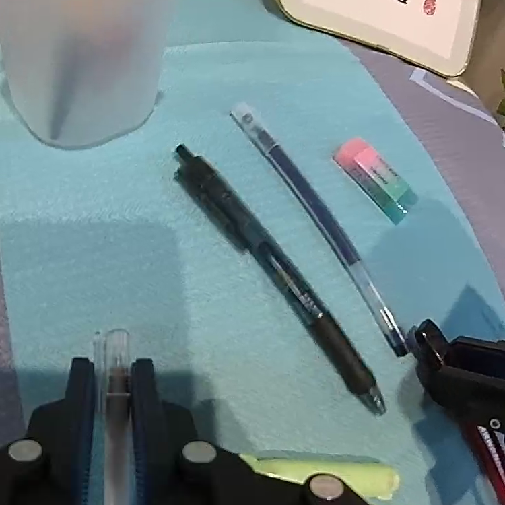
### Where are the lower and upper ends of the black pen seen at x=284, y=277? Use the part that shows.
x=383, y=412 and x=174, y=150

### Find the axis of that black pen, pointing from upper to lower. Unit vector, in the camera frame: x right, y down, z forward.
(0.63, 0.75, -0.20)

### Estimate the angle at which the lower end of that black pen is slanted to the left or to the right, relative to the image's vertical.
Right by 39°

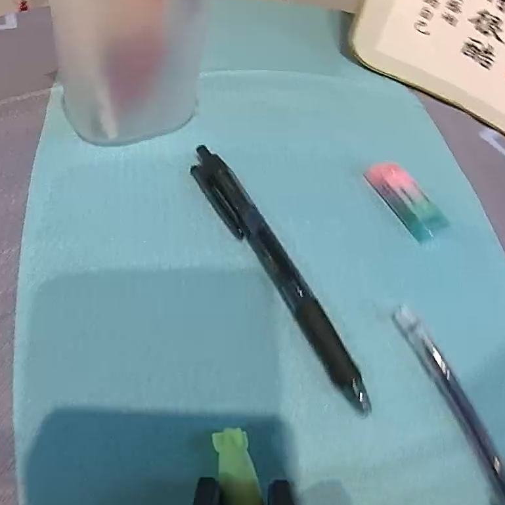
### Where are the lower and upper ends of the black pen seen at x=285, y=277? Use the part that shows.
x=367, y=412 and x=195, y=149

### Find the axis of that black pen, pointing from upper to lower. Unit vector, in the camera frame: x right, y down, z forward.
(0.49, 0.76, -0.43)

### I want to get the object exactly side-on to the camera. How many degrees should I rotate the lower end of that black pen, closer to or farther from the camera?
Turn it farther from the camera by 23°

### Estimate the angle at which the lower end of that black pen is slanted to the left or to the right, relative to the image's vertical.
Right by 33°

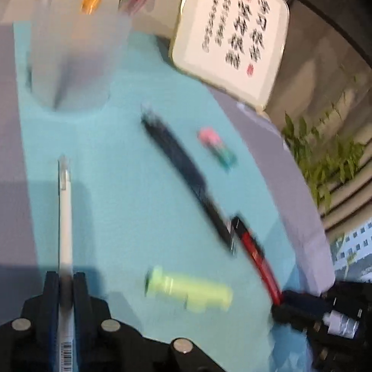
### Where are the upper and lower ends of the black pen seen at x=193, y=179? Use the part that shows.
x=143, y=111 and x=234, y=253

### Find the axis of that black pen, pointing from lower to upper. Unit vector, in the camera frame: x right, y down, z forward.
(-0.53, -0.82, 0.22)

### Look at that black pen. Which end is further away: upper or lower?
Upper

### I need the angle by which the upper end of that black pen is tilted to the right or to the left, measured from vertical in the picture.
Left by 33°

